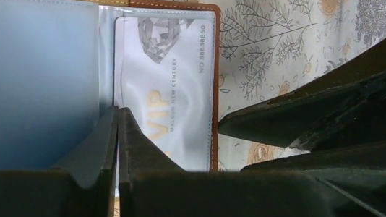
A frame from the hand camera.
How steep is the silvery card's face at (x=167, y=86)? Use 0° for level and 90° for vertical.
11°.
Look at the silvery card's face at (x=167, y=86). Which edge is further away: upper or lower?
Lower.
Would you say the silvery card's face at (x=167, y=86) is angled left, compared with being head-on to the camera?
Nope.
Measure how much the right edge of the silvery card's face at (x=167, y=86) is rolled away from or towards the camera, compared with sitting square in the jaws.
26° away.
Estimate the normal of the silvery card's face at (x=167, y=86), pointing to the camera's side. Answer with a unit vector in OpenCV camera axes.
x=0.61, y=0.22, z=-0.76
